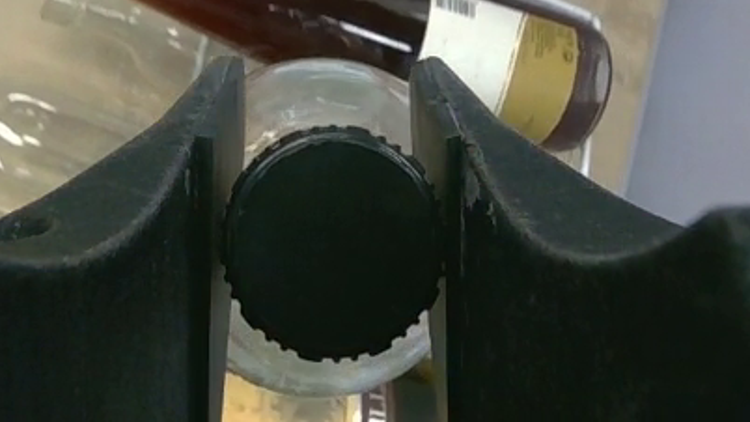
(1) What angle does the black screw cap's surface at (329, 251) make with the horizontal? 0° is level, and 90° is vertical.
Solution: 27 degrees
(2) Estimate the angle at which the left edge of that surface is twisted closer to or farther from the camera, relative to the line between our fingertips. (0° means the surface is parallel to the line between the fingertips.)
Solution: closer by 2 degrees
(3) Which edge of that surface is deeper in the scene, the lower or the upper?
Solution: lower
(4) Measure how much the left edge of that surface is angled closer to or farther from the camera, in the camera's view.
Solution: closer by 2 degrees
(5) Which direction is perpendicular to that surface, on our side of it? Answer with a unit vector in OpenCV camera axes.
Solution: (0.08, 0.23, -0.97)
